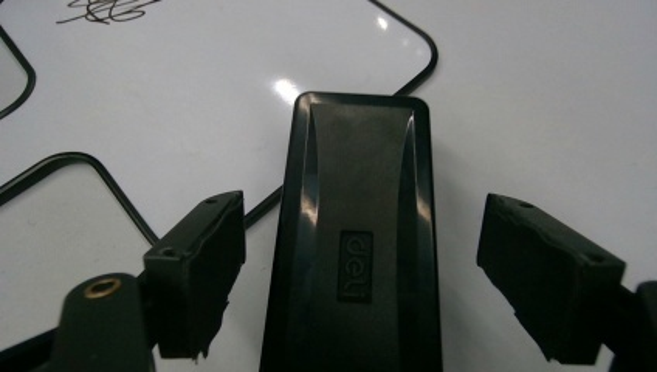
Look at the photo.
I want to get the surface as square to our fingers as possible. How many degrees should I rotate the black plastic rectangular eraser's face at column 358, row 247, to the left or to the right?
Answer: turn it 3° right
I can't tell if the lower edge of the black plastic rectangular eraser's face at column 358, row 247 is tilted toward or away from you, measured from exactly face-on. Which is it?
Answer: toward
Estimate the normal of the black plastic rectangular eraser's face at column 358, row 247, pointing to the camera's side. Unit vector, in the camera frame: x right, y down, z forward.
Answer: (-0.04, -0.41, -0.91)
